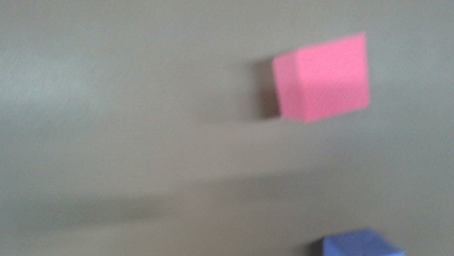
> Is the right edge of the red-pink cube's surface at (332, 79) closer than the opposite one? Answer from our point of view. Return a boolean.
false
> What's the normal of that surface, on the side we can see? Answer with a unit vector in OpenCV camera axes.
(0.16, 0.10, -0.98)
